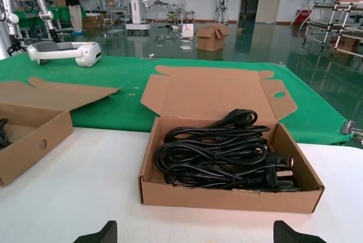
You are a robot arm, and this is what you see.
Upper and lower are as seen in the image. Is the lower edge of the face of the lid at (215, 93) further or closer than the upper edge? closer
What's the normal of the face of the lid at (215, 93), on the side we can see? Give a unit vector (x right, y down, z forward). x=0.00, y=-0.77, z=-0.64
